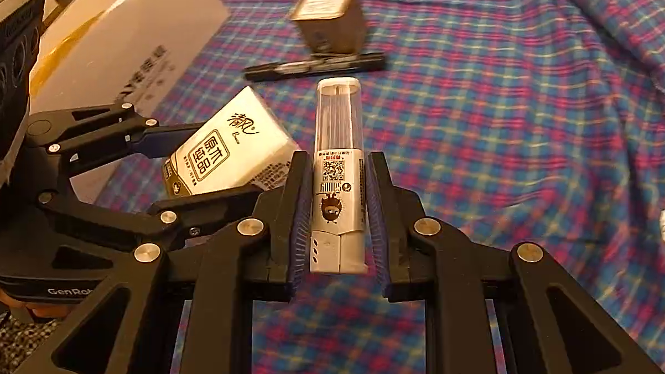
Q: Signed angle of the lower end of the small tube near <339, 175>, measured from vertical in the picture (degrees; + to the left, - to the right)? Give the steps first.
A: Ends: lower <336, 273>; upper <341, 77>
Result: 1
